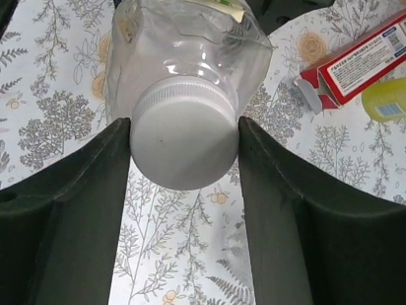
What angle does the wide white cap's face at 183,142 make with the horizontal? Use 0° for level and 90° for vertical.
32°
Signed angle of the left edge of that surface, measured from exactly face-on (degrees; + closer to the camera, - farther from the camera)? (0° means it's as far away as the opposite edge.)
4
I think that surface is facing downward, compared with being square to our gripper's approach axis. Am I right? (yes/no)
no
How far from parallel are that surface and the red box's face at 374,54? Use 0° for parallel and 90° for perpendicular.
32°
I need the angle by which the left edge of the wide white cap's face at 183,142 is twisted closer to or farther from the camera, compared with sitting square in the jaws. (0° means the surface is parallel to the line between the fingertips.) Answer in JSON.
{"direction": "closer", "degrees": 4}
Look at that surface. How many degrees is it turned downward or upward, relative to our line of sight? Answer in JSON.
{"direction": "down", "degrees": 28}
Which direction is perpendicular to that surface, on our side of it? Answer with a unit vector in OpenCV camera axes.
(0.10, 0.48, -0.87)
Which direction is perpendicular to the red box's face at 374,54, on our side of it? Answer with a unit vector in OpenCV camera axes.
(0.26, -0.03, -0.96)
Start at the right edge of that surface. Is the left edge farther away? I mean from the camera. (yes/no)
no
